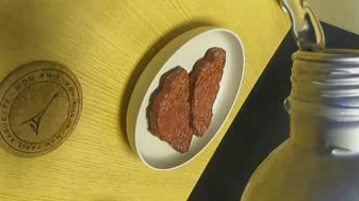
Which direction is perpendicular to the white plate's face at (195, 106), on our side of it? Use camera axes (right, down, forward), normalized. [0.76, 0.36, -0.54]
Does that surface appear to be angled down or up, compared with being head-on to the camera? Down
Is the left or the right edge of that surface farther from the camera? Right
